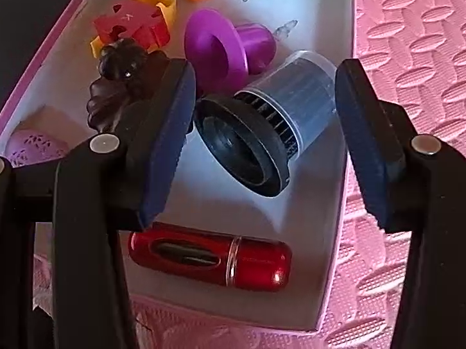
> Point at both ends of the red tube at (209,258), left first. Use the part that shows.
(130,236) and (289,271)
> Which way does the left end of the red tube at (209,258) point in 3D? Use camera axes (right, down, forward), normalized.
(-0.96, -0.16, 0.21)
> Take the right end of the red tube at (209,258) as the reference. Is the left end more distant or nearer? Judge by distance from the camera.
more distant
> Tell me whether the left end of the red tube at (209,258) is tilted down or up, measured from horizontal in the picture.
up
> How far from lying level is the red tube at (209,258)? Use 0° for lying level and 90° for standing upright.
2°
